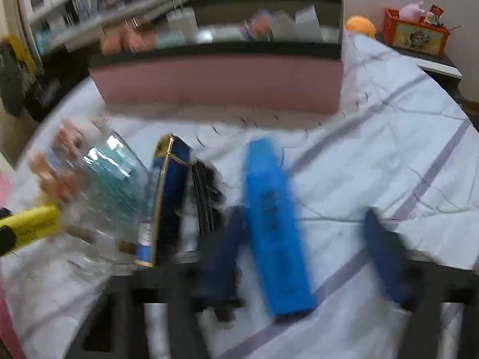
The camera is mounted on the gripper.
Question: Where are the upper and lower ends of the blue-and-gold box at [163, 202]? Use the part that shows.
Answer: [177, 136] and [155, 268]

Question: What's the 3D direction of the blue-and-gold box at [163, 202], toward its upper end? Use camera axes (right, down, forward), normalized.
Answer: [0.07, -0.91, 0.42]

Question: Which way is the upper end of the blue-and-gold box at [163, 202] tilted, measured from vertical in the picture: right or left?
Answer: right

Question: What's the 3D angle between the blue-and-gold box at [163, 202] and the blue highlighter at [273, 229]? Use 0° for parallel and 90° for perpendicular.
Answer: 13°

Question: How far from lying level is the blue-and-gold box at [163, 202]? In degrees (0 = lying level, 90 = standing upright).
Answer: 11°

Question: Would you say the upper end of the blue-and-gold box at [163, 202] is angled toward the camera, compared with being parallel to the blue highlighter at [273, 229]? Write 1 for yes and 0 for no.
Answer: 1

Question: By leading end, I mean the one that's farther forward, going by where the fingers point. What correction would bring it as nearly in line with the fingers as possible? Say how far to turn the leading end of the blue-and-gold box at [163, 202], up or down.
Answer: turn it 44° down

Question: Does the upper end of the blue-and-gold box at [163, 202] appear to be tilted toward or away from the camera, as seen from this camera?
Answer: away

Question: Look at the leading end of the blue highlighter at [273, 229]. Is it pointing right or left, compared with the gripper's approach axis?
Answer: left

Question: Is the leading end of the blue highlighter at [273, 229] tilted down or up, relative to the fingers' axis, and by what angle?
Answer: 37° up

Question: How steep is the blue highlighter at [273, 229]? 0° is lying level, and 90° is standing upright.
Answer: 4°

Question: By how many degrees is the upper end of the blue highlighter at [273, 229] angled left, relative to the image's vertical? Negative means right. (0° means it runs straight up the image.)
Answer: 12

